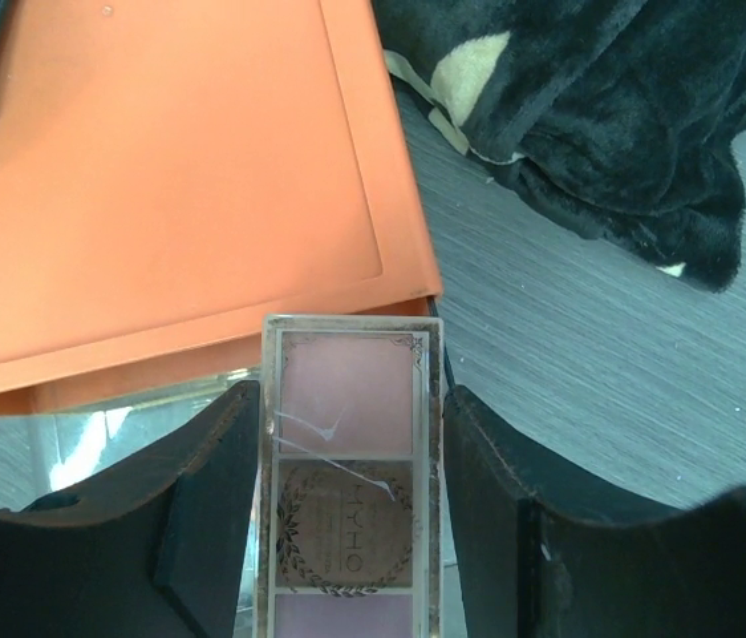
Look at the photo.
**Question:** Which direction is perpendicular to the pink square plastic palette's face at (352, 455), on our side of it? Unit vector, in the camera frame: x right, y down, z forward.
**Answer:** x=0.13, y=0.01, z=-0.99

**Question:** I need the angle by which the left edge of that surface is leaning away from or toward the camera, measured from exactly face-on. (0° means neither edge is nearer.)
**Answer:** Toward the camera by 5 degrees

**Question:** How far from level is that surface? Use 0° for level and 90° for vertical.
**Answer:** 12 degrees

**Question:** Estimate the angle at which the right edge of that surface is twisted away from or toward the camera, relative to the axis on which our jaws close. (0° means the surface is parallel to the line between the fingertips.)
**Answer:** Away from the camera by 6 degrees

